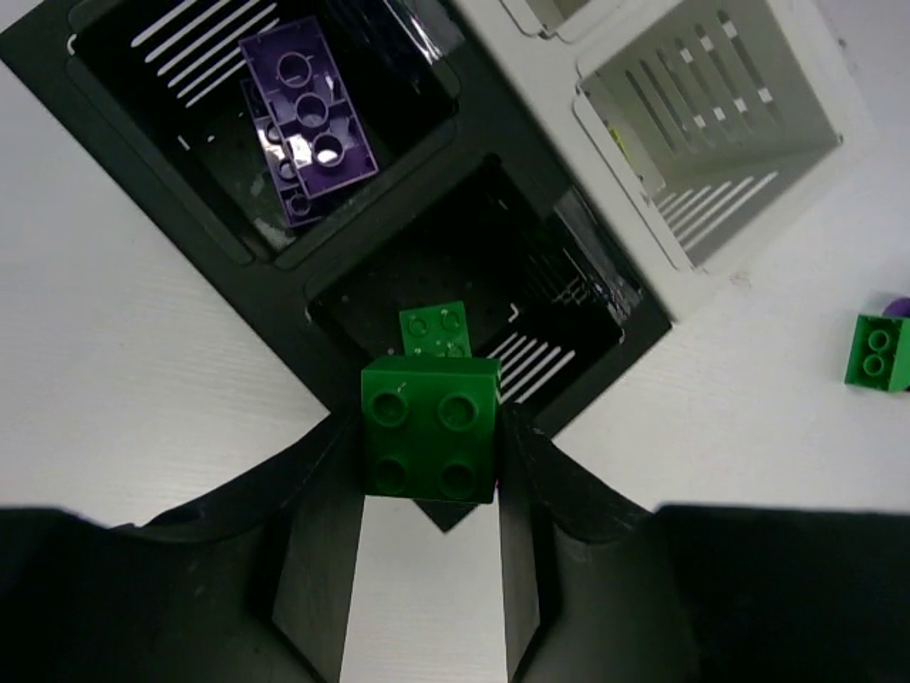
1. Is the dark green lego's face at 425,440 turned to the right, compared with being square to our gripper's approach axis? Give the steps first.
Normal (right, down, forward): x=-0.12, y=0.17, z=-0.98
Fingers: x=0.00, y=-0.76, z=0.65
Result: no
